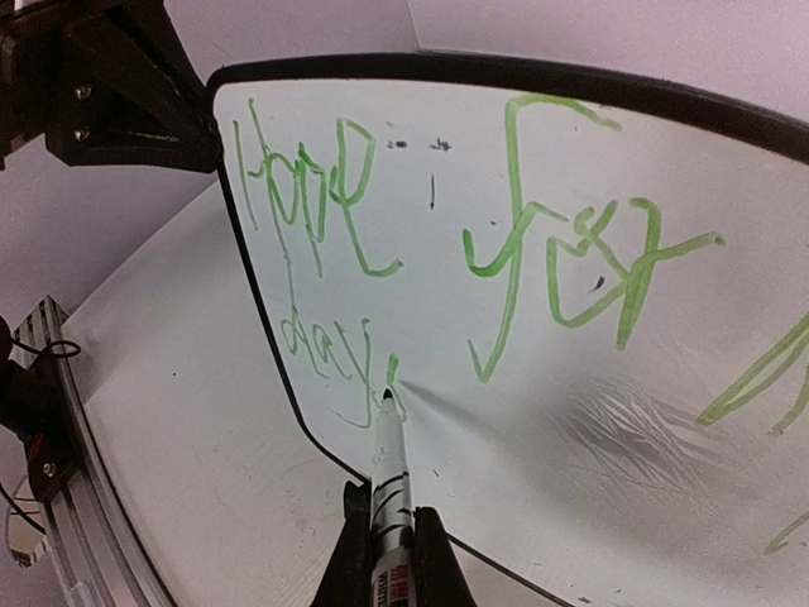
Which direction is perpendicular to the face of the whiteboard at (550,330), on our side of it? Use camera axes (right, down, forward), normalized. (-0.61, 0.50, -0.61)
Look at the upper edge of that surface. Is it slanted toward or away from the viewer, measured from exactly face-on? toward the viewer
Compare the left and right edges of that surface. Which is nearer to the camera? the right edge
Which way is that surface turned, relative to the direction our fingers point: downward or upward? downward
